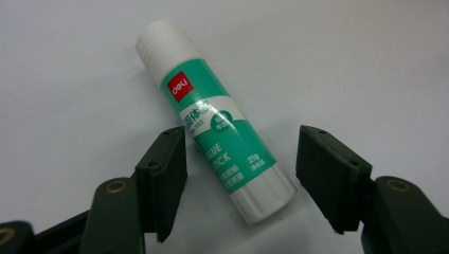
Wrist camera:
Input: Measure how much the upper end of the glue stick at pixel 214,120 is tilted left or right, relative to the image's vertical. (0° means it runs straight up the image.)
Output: left by 34°
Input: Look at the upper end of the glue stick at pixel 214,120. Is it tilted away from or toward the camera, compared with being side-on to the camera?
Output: away from the camera
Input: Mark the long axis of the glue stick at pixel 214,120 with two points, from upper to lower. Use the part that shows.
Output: 150,24 and 275,211
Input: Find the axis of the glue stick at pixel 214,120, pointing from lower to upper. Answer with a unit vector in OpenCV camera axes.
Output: x=-0.55, y=-0.81, z=0.21
